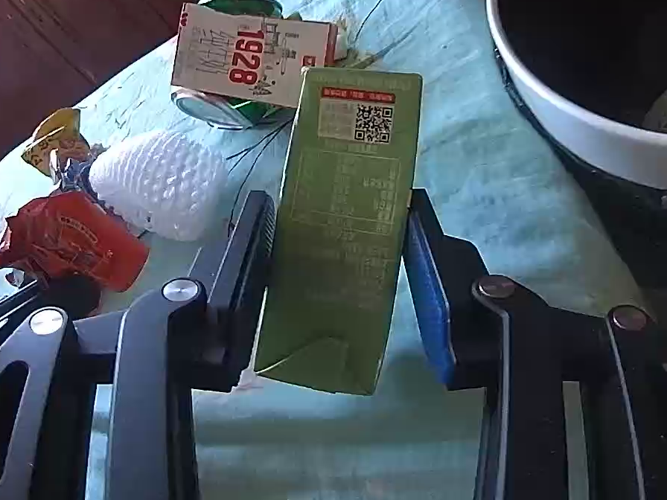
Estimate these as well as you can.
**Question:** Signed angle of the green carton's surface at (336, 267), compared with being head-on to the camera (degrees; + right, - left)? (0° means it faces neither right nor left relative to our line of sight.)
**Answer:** -7

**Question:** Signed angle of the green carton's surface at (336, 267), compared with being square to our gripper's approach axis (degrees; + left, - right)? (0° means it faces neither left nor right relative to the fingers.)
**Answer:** 9

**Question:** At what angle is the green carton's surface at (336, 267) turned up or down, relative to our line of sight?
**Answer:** Down by 2 deg

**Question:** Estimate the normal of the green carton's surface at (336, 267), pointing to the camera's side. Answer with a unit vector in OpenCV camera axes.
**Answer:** [-0.12, -0.01, -0.99]

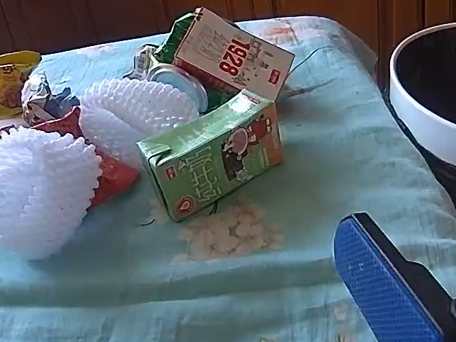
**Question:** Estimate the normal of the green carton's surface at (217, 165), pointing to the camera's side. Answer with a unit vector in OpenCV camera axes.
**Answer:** [0.54, 0.47, -0.70]

